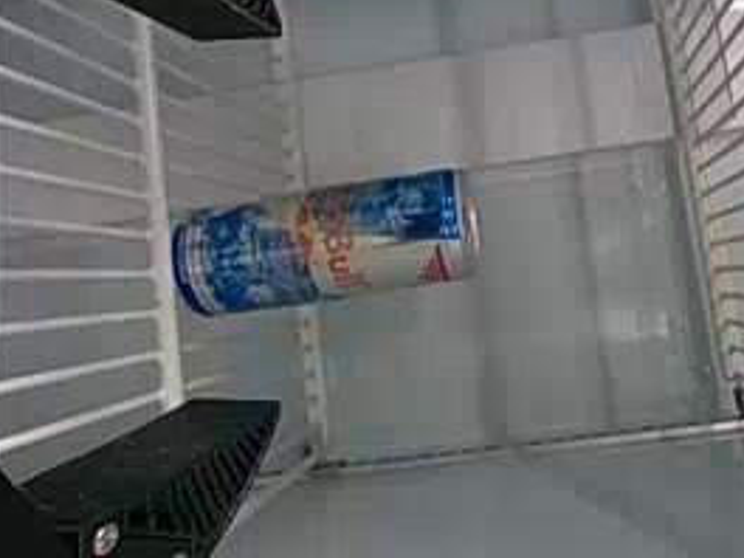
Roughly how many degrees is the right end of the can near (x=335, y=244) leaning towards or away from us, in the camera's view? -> towards by 19 degrees
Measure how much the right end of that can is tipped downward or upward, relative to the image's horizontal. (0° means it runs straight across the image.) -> up by 9 degrees
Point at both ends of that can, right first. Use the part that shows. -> (x=478, y=222) and (x=173, y=269)
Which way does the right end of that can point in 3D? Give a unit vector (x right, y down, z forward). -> (0.95, -0.14, -0.27)
